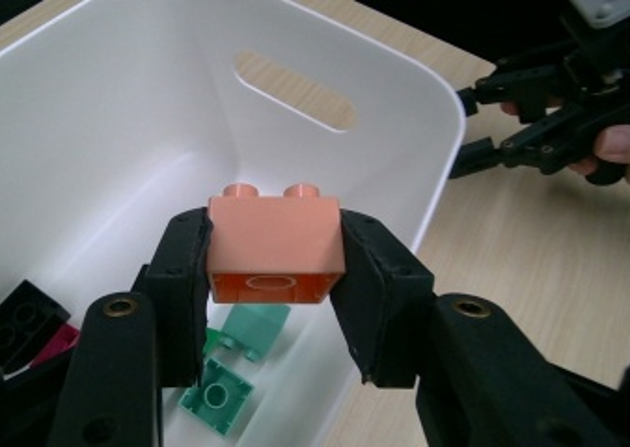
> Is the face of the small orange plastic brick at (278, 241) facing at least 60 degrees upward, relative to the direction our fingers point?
No.
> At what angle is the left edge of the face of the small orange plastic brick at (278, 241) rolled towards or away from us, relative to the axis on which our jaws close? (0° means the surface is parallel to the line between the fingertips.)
Away by 2 degrees.
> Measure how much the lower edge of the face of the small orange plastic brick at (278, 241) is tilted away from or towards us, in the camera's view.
Towards by 18 degrees.
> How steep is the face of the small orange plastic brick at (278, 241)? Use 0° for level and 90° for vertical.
11 degrees.
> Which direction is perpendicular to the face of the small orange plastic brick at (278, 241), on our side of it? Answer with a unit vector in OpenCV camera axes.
(0.14, -0.34, -0.93)
